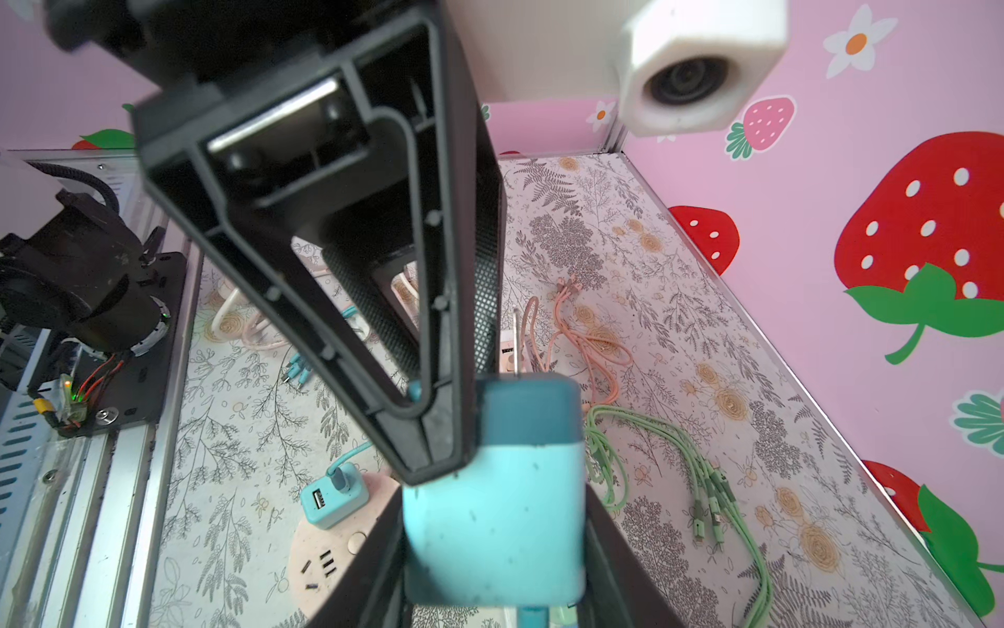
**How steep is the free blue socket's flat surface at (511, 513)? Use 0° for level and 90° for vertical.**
31 degrees.

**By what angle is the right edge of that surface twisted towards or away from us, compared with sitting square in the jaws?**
Towards by 1 degree.

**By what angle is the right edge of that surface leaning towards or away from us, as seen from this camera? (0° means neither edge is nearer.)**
Away by 2 degrees.

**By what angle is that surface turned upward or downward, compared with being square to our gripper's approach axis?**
Up by 33 degrees.

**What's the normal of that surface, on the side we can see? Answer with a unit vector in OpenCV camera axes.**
[0.00, -0.09, -1.00]

